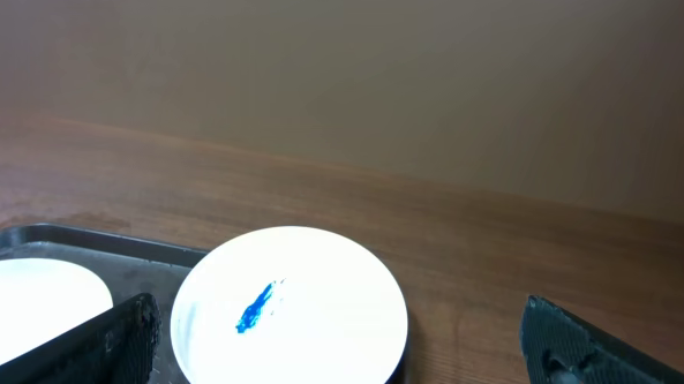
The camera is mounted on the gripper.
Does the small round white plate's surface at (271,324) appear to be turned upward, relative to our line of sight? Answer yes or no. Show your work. Normal (right, down, forward): (0.19, -0.77, -0.61)
Result: yes
